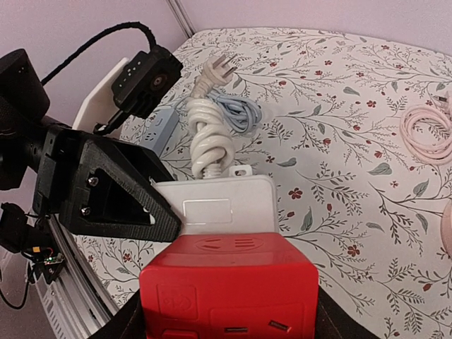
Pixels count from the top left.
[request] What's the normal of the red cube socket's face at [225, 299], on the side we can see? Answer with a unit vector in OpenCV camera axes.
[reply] (-0.01, -0.06, -1.00)
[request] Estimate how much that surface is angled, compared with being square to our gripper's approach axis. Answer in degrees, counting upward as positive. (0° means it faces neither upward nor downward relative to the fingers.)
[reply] 28
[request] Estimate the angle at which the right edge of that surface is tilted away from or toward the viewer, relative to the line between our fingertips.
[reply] 0°
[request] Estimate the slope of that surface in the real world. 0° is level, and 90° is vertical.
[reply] 37°
